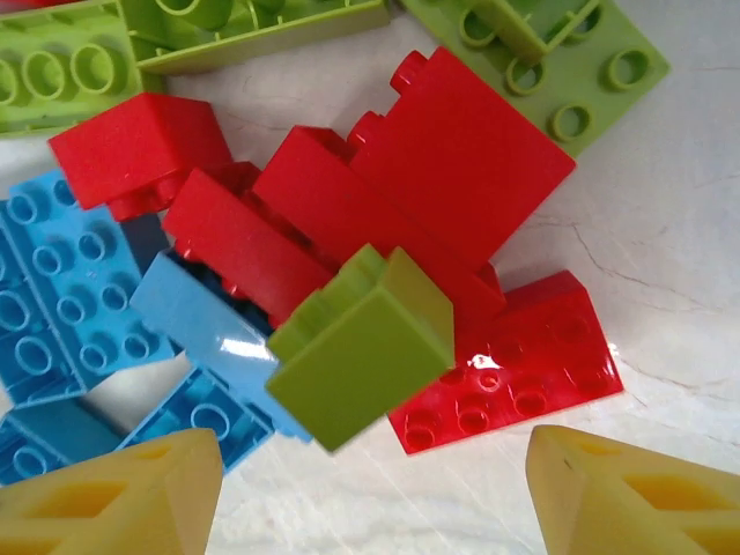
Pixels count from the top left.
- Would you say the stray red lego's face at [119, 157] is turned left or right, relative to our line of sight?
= Left.
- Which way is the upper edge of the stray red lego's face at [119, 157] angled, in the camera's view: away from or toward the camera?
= Toward the camera.
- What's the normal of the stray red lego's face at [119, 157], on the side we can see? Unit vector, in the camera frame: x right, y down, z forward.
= (-0.14, 0.34, -0.93)
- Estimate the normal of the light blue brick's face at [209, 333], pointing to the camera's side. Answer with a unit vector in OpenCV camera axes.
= (-0.16, 0.27, -0.95)
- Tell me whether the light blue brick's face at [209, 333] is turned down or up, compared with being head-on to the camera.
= Down.
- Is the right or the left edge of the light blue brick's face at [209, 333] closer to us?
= The right edge.
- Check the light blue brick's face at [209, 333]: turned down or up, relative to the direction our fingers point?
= Up.
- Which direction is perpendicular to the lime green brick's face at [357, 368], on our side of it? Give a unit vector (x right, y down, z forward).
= (-0.17, 0.29, -0.94)
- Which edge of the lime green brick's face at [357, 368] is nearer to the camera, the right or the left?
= The right edge.
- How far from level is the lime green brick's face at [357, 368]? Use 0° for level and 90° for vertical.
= 1 deg.
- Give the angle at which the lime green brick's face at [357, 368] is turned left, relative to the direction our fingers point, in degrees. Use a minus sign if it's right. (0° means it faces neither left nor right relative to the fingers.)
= 10
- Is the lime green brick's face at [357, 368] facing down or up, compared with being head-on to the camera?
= Down.
